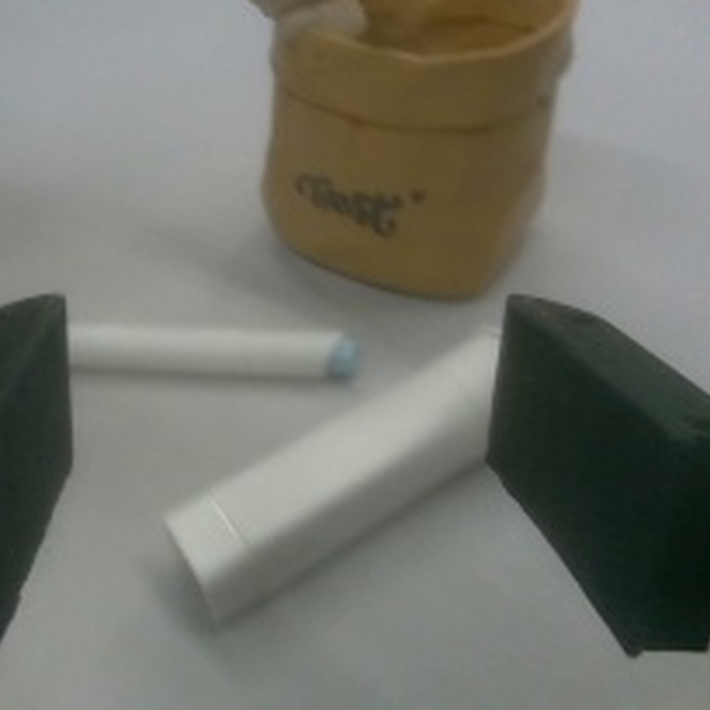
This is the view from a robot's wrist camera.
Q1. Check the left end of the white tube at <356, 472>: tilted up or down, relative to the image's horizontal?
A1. Down.

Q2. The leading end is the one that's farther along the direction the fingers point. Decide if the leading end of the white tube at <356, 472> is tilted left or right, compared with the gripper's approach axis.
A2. Right.

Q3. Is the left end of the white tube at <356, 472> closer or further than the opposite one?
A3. Closer.

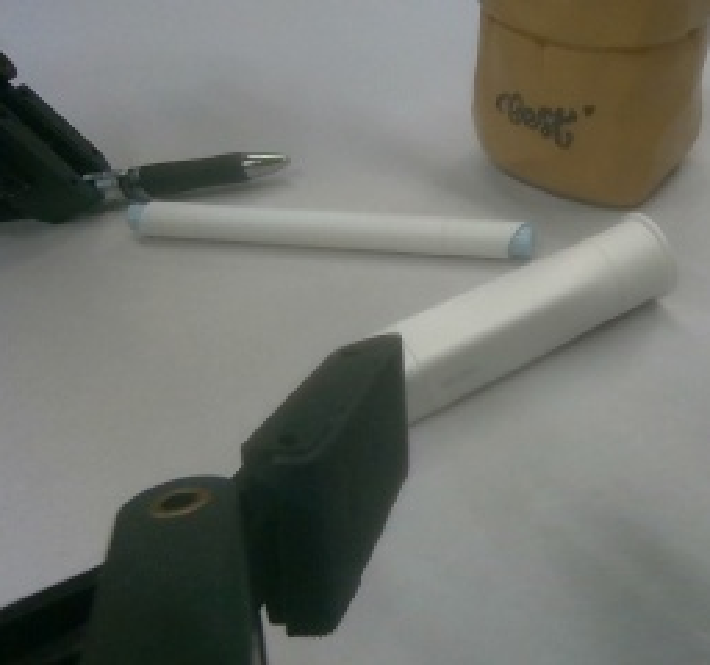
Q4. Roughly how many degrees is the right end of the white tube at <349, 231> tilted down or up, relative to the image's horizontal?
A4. Down by 3°.

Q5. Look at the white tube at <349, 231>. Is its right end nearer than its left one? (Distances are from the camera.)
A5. Yes.

